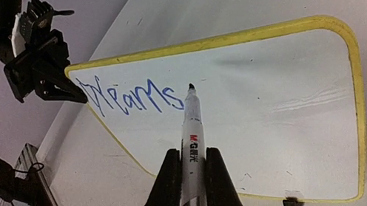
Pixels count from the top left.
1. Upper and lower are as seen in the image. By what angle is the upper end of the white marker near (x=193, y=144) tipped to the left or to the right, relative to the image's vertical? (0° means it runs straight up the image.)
1° left
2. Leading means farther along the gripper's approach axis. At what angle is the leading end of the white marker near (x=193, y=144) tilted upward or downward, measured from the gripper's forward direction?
13° down
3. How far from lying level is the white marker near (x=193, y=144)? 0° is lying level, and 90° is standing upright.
26°
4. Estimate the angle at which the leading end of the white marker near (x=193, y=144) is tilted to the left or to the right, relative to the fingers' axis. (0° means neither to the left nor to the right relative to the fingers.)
1° left
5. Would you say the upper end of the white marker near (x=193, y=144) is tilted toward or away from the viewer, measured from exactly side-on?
Away
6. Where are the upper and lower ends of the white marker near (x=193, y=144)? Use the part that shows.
(x=192, y=83) and (x=194, y=205)
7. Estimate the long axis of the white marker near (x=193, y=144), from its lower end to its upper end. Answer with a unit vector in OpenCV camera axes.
(0.02, -0.49, 0.87)
